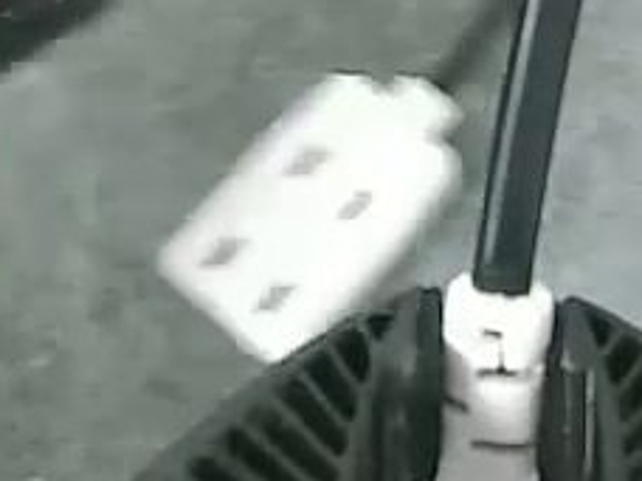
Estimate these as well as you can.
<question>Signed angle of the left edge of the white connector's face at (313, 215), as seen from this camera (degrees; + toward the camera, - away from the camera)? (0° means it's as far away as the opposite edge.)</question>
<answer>-10</answer>
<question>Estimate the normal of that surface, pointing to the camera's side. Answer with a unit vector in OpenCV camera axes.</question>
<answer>x=-0.17, y=-0.13, z=-0.98</answer>
